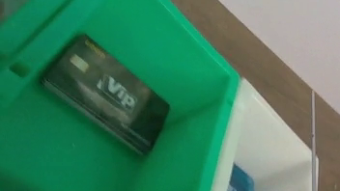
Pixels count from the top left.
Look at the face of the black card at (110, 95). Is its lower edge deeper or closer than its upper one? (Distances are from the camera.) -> Closer
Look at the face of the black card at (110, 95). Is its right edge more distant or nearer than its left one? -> More distant
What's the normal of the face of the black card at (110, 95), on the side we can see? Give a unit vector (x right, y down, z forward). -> (0.65, -0.37, -0.67)
